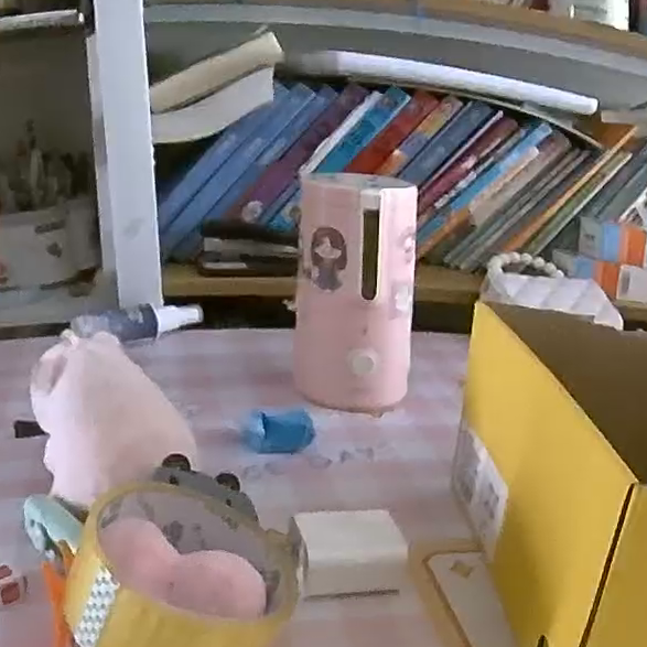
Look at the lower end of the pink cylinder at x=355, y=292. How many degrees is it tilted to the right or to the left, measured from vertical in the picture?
1 degree left
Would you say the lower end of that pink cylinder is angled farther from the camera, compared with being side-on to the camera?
yes
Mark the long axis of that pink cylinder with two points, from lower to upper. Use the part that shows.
x=351, y=411 and x=357, y=174
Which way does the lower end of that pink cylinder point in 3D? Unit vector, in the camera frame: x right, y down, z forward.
x=-0.03, y=0.96, z=0.27
